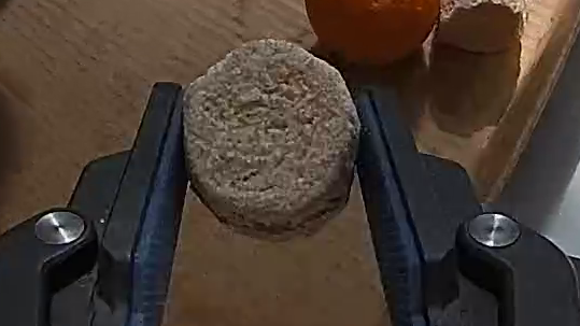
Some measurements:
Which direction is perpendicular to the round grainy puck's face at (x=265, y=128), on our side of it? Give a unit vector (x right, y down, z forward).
[-0.07, -0.19, -0.98]

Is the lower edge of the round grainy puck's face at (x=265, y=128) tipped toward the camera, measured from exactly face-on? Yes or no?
yes

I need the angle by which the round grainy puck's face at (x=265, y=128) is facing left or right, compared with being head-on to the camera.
left by 6°

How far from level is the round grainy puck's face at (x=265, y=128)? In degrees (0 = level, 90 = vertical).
8°

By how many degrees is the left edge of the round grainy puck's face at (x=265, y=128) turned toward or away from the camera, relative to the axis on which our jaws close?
away from the camera by 6°

